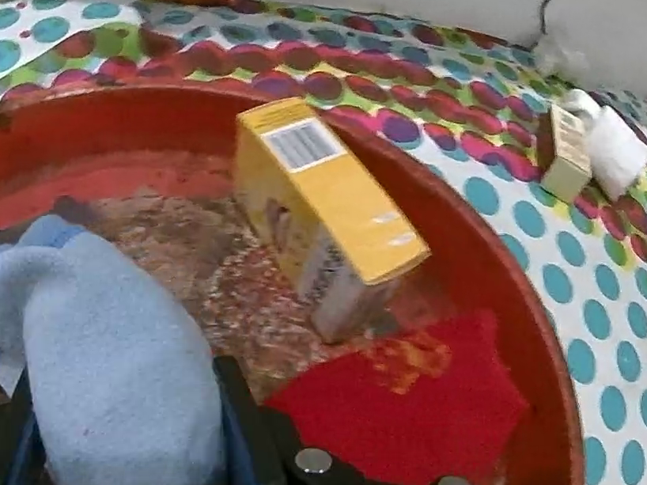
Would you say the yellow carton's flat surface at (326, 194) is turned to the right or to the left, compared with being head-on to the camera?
to the right

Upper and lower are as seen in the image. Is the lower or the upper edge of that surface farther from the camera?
the upper edge

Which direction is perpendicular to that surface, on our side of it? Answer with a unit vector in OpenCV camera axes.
[0.23, -0.55, -0.81]

